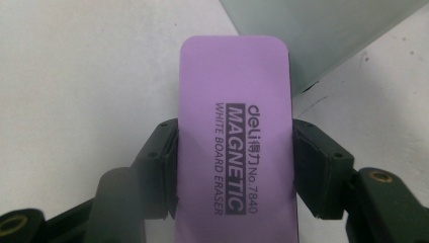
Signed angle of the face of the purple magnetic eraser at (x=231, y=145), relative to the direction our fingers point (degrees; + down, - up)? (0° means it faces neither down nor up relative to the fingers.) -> -24
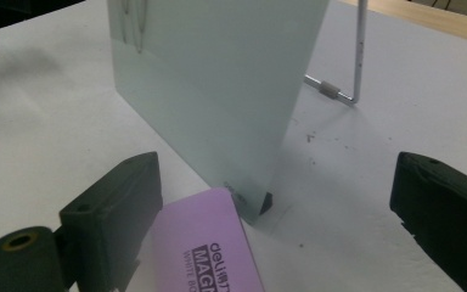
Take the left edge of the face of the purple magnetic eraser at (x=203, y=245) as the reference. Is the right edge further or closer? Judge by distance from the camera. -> Closer
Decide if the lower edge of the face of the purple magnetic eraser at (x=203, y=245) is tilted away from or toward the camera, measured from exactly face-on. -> Toward the camera
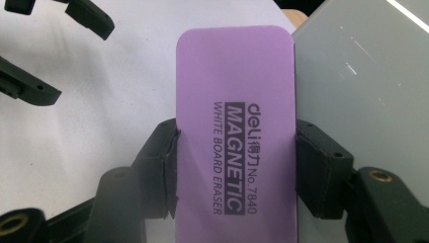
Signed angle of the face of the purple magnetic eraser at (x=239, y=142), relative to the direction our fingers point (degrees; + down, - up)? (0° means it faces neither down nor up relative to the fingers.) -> -20
